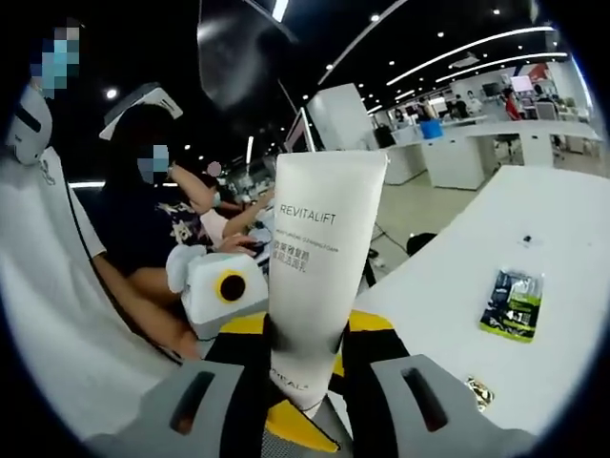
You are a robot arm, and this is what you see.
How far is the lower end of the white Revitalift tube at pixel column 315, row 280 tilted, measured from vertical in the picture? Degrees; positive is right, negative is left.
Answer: -8
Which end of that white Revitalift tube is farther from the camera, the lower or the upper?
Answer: lower
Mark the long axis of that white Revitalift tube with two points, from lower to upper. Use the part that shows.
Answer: column 294, row 414 and column 331, row 143
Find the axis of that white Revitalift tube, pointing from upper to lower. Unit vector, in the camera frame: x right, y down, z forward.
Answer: (-0.10, 0.98, 0.20)
